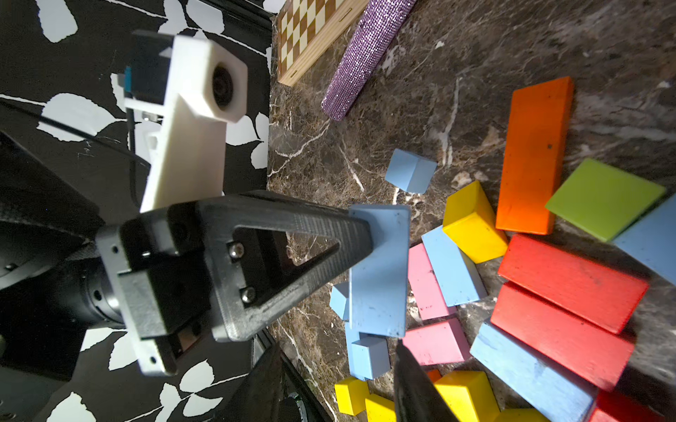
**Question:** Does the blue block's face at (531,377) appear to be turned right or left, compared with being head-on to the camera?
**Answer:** Left

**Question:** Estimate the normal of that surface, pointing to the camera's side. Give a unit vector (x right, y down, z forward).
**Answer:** x=-0.81, y=-0.01, z=-0.58

